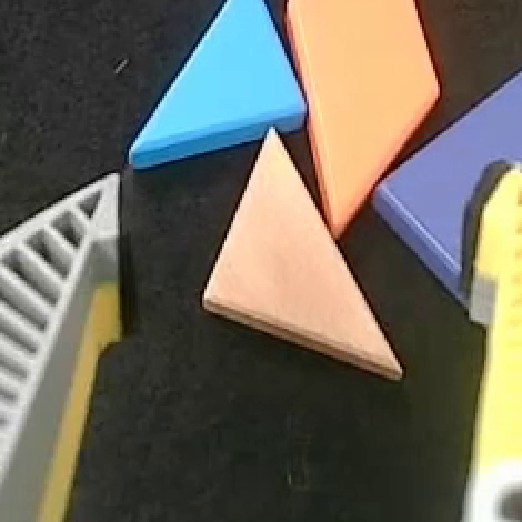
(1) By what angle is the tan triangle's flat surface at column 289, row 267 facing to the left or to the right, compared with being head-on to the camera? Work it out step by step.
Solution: Normal (right, down, forward): x=0.10, y=-0.24, z=-0.96
Result: To the right by 8°
